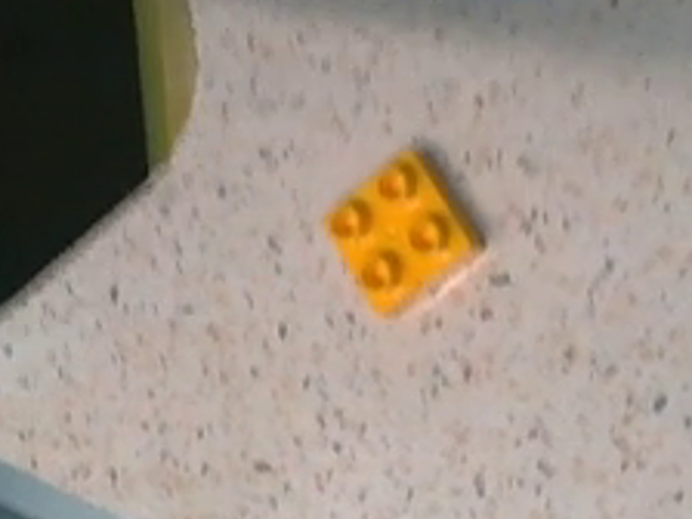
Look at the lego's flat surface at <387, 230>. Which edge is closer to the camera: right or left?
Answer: The right edge
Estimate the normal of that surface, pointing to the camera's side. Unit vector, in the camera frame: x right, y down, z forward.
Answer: [-0.47, -0.04, -0.88]
